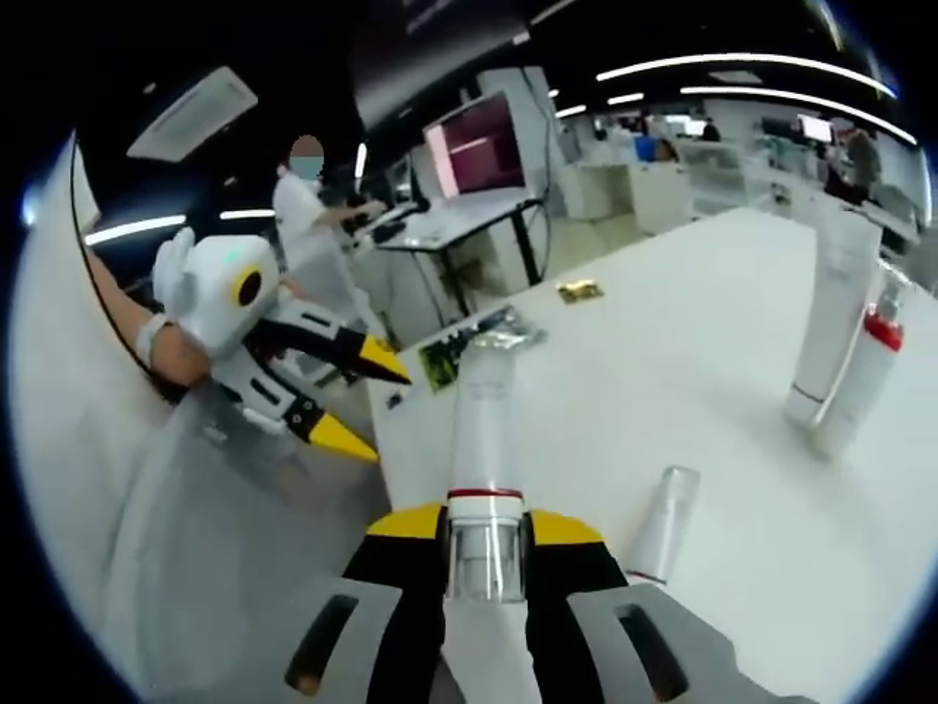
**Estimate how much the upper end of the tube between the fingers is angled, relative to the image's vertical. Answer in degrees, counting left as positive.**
0

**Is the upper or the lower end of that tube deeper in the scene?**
Upper.

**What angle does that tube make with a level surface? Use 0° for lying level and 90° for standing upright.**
9 deg.

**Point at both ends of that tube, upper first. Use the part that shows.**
(482, 333) and (485, 602)

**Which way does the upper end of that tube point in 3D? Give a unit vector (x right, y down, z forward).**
[0.03, -0.70, 0.72]

